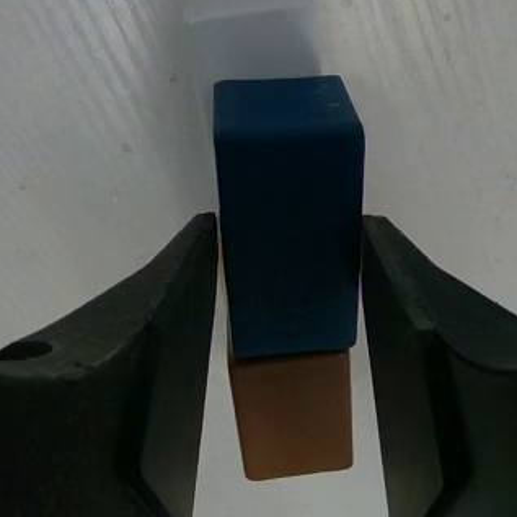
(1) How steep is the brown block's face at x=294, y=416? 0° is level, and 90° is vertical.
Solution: 3°
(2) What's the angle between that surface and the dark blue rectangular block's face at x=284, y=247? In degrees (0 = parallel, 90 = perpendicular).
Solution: 1°
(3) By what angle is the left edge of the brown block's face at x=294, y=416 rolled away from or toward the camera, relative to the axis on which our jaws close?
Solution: 6° toward
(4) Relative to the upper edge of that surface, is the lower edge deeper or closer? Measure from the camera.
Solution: Deeper
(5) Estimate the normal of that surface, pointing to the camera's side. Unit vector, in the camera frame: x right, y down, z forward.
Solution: (0.05, 0.57, -0.82)
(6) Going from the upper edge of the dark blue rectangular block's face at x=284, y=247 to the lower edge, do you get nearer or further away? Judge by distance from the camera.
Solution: Further away
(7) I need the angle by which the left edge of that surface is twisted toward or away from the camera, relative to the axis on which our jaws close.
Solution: 7° toward
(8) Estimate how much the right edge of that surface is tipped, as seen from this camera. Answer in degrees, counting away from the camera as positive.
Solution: 7
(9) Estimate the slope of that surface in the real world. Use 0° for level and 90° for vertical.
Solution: 4°
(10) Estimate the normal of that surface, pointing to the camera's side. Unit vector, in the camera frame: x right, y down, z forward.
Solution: (0.07, 0.56, -0.82)
